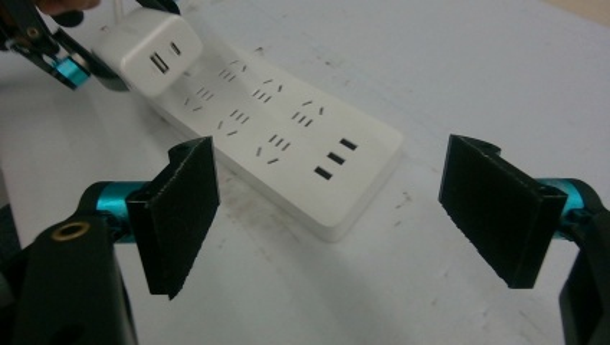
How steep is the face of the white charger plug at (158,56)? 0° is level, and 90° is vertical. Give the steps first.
Normal (right, down, forward): (0.67, 0.33, -0.67)
Up: (-0.12, -0.49, -0.86)
Result: 70 degrees
